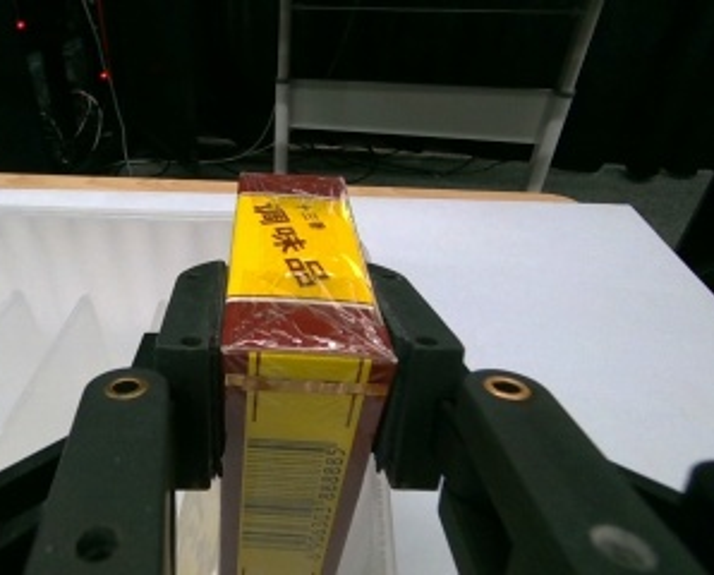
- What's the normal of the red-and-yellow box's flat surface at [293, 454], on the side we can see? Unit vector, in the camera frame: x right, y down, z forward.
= (0.15, 0.52, -0.84)
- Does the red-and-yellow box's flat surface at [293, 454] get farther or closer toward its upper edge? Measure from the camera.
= closer
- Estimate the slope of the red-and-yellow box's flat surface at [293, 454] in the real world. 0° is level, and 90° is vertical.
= 84°
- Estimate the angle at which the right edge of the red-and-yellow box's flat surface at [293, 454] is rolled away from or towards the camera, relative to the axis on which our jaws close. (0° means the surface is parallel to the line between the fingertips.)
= towards by 2°
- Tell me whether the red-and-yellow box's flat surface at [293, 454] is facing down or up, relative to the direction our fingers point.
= down
